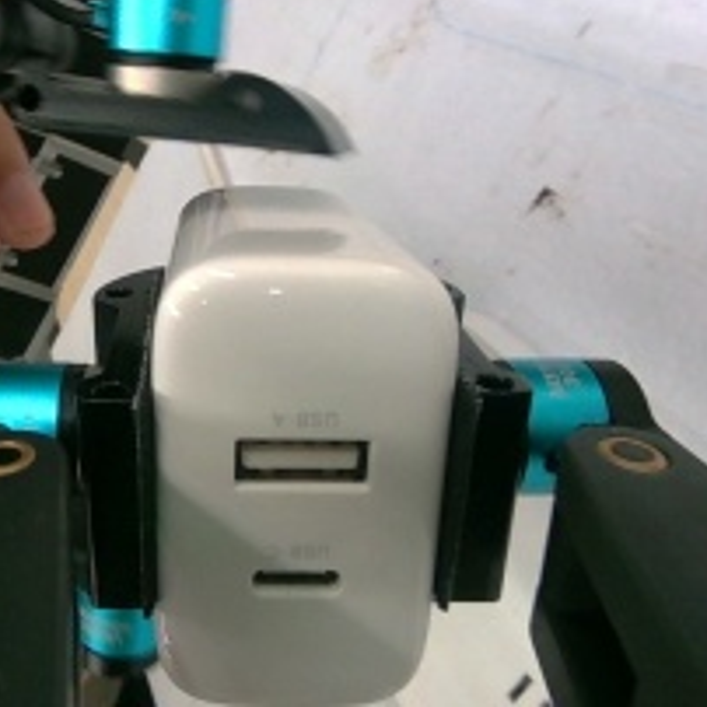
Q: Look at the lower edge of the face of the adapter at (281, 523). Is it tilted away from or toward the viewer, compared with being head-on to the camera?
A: Away from the viewer
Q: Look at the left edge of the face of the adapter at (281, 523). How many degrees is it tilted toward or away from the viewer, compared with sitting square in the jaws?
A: 2° away from the viewer
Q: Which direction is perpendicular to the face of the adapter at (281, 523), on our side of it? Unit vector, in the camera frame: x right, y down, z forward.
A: (0.17, 0.31, -0.93)
